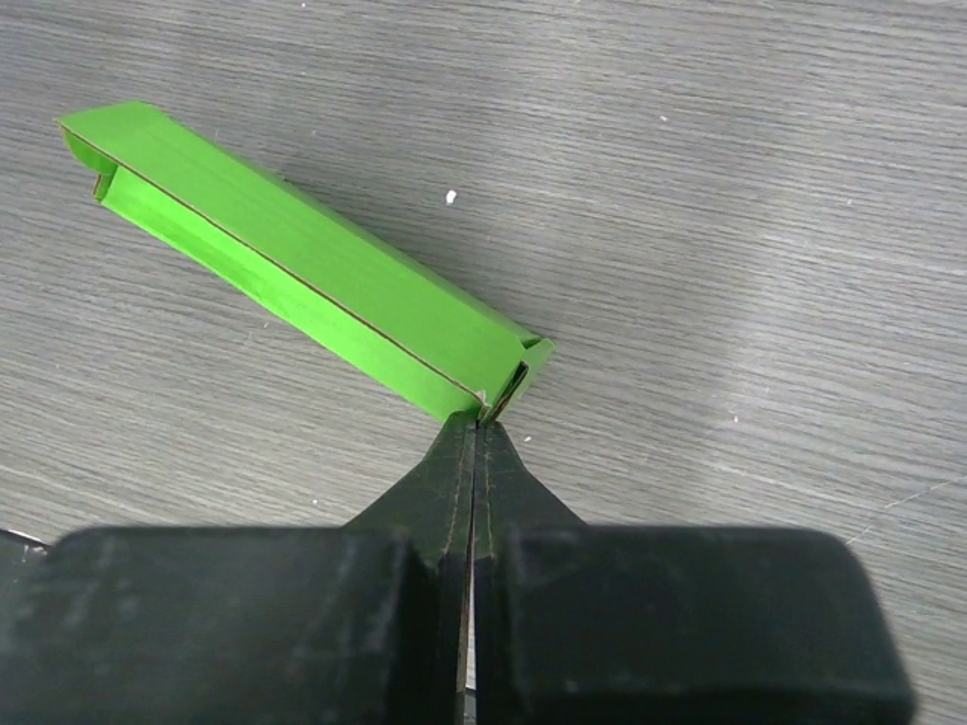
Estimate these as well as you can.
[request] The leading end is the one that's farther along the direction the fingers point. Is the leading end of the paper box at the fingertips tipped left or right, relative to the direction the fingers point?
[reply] Left
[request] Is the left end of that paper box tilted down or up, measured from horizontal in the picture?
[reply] Up
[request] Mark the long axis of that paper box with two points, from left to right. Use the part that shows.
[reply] column 62, row 115 and column 524, row 396
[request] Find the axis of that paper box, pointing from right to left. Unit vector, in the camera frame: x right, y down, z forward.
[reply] (-0.85, -0.52, 0.07)
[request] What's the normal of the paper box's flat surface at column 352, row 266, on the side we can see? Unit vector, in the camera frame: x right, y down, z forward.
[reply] (0.26, -0.50, -0.83)
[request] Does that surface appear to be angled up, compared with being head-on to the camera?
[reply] Yes
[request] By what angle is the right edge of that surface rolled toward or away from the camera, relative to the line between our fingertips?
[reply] Away by 15°
